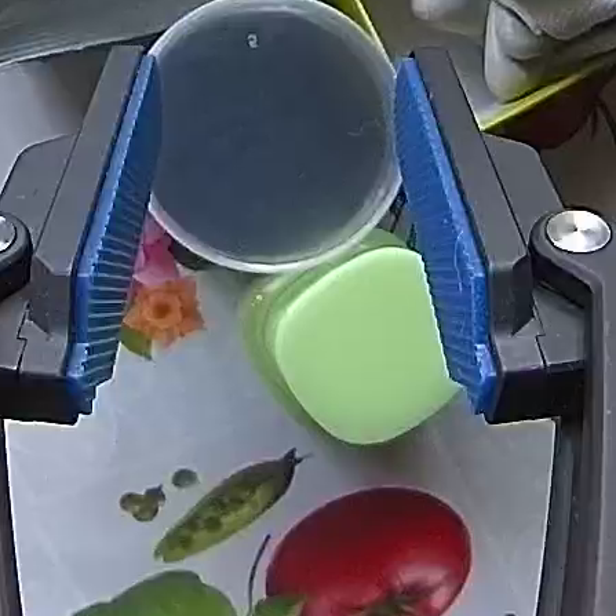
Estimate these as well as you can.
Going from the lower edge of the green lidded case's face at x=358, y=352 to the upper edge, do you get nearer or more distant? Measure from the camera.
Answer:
Nearer.
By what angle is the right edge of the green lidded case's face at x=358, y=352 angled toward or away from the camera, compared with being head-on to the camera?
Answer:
15° away.
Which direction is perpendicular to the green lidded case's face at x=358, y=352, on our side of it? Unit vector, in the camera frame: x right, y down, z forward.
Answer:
x=0.20, y=0.13, z=-0.97
